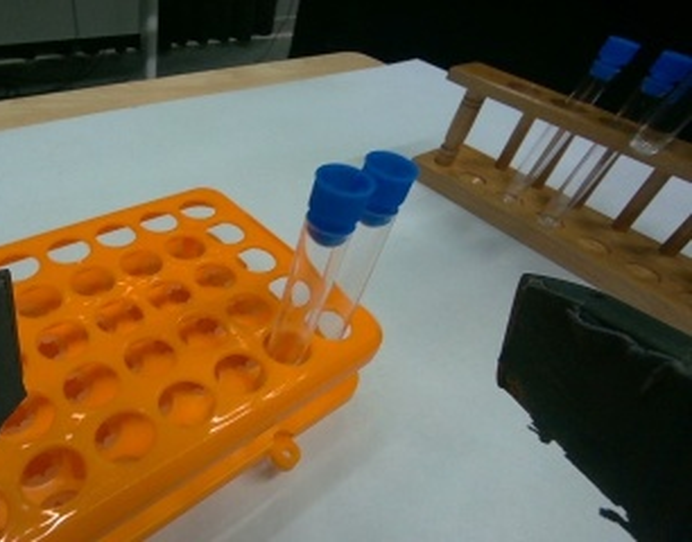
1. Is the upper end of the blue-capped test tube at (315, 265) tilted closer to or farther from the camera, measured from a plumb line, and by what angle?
2 degrees closer to the camera.
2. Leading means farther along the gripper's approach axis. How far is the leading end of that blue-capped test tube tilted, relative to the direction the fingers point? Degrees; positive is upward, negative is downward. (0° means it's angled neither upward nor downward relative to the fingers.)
-63
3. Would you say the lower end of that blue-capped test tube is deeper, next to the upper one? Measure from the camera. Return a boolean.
True
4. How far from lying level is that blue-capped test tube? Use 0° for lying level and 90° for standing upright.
88 degrees.
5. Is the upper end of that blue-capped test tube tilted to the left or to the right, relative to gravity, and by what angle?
1 degree to the right.
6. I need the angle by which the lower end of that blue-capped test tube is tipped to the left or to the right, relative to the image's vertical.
19 degrees to the left.
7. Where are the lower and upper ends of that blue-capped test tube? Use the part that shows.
(282, 362) and (350, 165)
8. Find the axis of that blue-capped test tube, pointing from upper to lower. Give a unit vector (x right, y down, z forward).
(-0.28, 0.72, 0.64)
